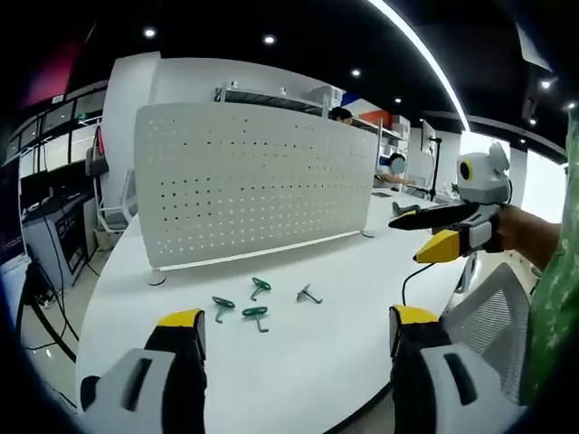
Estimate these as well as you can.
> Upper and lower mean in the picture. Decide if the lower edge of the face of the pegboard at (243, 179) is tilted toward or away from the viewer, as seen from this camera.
away
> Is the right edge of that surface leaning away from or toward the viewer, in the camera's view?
away
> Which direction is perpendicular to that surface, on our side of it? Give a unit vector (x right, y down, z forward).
[0.49, 0.31, -0.81]
